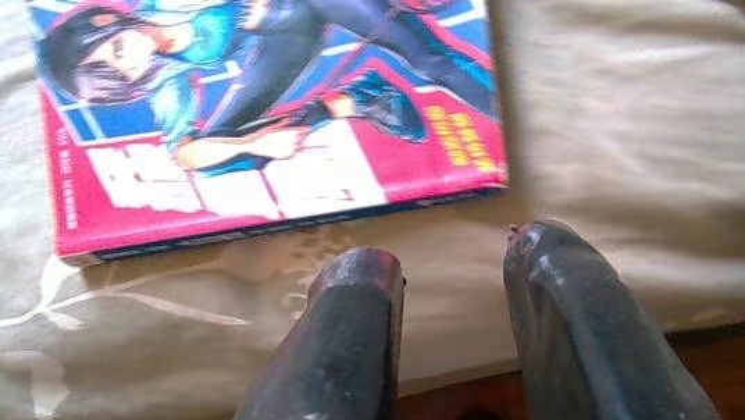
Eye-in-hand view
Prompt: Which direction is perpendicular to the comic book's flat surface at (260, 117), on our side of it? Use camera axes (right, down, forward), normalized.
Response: [-0.24, -0.22, -0.94]

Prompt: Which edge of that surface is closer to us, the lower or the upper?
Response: Lower

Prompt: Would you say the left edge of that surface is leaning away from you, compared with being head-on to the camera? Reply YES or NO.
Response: YES

